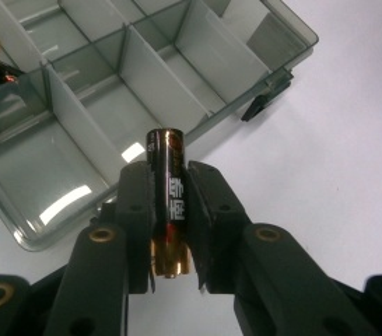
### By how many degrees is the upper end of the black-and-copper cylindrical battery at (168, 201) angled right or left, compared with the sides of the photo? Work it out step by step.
Ends: upper (166, 129); lower (171, 277)
Result: left by 2°

